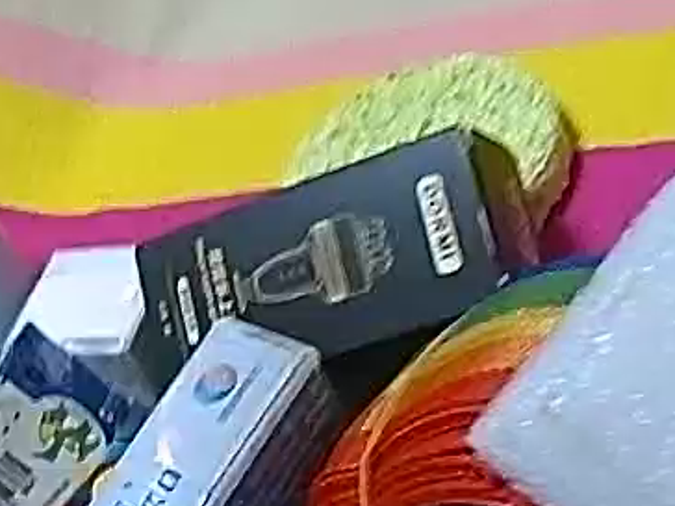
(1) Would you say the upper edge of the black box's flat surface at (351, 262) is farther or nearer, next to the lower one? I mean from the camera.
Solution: Farther.
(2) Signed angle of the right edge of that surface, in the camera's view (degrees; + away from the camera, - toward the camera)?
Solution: -26
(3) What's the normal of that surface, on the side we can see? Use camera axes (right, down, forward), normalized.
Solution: x=-0.45, y=-0.19, z=-0.87
